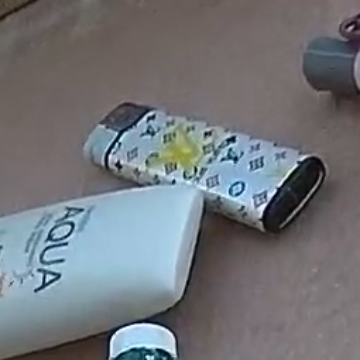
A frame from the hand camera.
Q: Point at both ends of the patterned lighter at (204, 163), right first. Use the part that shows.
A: (313, 208) and (93, 123)
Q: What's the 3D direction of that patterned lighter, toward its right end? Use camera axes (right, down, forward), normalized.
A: (0.59, 0.26, -0.76)
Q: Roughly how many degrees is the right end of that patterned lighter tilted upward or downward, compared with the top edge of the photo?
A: downward by 21°
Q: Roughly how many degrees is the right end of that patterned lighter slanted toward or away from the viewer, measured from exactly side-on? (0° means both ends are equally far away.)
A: toward the viewer by 50°
